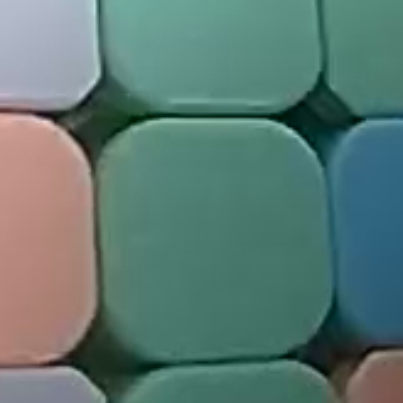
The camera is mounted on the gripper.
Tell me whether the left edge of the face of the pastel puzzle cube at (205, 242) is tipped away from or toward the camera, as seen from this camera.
Toward
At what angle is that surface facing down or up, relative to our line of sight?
Up by 7°
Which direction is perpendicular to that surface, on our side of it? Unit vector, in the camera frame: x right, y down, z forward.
[0.34, -0.14, -0.93]
